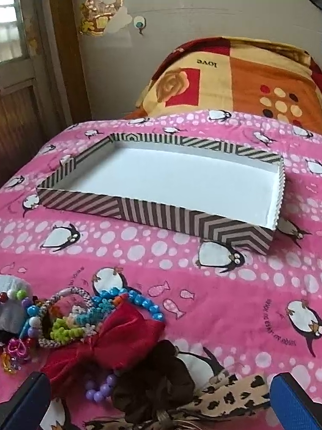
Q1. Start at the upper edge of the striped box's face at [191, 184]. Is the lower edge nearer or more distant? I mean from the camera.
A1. nearer

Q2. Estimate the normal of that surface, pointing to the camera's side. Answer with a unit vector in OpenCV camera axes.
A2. x=-0.06, y=-0.80, z=-0.60

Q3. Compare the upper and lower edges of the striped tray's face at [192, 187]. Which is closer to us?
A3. lower

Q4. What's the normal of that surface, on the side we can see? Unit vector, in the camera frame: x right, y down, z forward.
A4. x=-0.06, y=-0.80, z=-0.60

